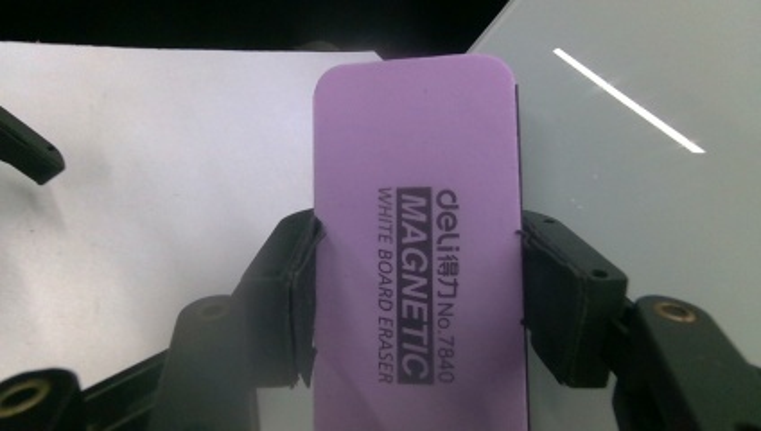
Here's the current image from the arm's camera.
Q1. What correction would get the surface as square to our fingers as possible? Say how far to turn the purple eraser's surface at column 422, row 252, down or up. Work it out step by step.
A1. Normal (right, down, forward): (-0.14, -0.07, -0.99)
Fingers: (-0.01, -0.31, 0.95)
Result: turn it down by 22°

